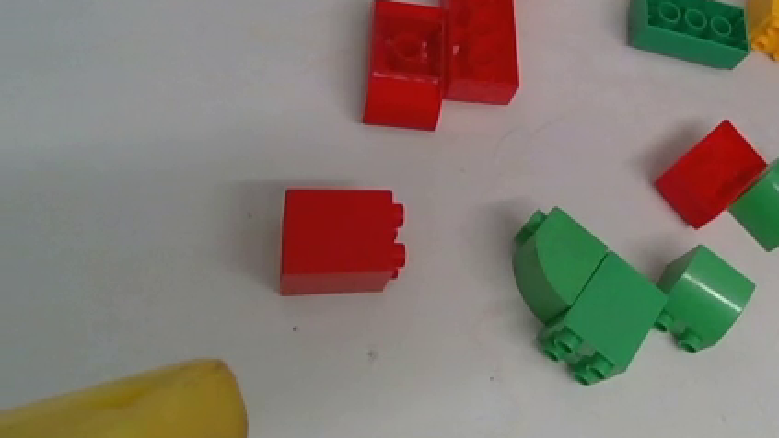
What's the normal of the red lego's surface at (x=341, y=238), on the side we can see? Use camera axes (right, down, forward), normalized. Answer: x=0.14, y=-0.29, z=-0.95
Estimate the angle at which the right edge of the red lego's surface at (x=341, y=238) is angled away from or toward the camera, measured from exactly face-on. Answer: Away from the camera by 5°
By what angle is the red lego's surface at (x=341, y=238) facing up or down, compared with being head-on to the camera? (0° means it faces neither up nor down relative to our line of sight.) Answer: Up by 15°
